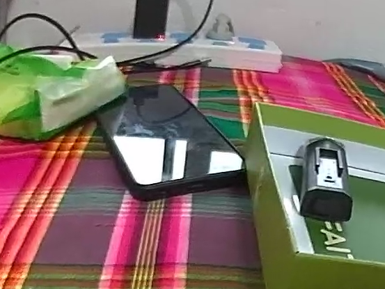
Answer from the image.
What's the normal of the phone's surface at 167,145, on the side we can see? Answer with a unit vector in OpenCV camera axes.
(0.07, -0.88, -0.46)
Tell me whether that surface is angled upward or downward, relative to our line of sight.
upward
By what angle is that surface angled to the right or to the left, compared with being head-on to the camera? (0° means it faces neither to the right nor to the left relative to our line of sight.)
5 degrees to the right
